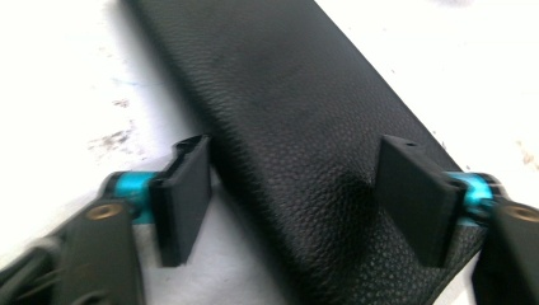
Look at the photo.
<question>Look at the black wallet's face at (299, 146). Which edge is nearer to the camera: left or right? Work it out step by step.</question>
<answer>Normal (right, down, forward): [0.26, -0.44, -0.86]
Result: left</answer>
